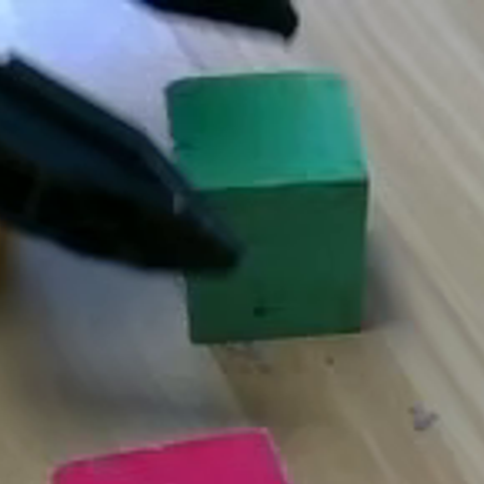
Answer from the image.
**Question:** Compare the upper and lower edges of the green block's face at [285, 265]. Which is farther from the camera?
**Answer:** lower

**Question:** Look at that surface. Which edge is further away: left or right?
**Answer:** right

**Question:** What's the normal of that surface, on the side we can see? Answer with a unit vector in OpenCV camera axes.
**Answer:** [0.11, 0.60, -0.79]

